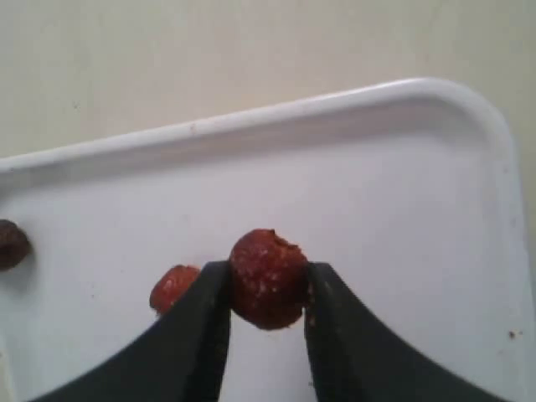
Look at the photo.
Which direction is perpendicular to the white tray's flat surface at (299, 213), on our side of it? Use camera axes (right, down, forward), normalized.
(-0.32, 0.19, -0.93)
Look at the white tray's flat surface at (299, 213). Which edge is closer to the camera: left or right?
Right
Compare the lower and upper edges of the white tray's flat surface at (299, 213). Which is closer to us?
Upper
